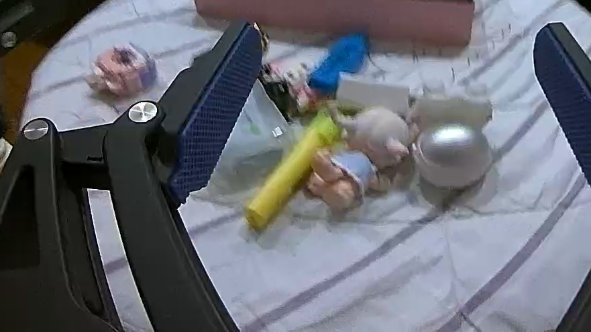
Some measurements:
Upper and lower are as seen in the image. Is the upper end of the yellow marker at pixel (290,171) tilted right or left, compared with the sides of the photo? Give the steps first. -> Ends: upper (332,116); lower (249,225)
Result: right
